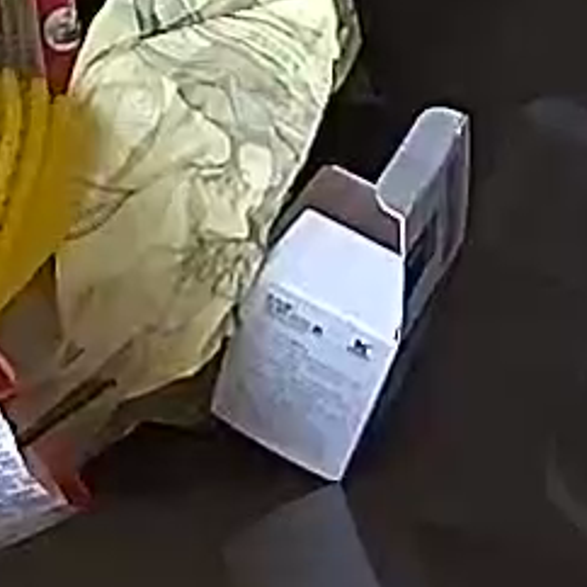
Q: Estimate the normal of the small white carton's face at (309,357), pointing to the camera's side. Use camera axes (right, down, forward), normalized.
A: [-0.46, 0.64, -0.62]
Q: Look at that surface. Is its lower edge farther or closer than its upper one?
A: Farther
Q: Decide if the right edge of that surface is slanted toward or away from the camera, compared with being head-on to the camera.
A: Toward
